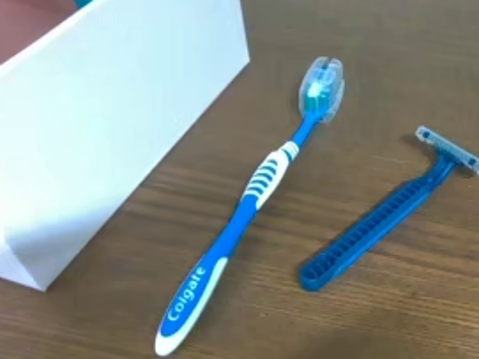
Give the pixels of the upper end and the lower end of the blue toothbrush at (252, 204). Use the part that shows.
(344, 65) and (154, 352)
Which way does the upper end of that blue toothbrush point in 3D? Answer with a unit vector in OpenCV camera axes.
[0.46, -0.66, 0.59]
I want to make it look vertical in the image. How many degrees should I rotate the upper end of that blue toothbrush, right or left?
Turn it 34 deg left
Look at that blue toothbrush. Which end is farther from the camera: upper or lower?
Upper
